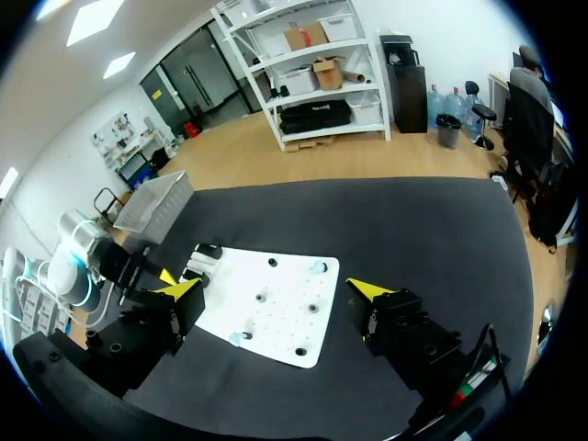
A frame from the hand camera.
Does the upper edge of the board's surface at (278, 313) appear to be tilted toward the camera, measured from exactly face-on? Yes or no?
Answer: No
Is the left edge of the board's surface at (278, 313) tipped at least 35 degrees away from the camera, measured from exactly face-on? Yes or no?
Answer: No
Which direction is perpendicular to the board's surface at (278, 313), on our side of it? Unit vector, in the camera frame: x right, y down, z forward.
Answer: (-0.31, -0.61, -0.73)
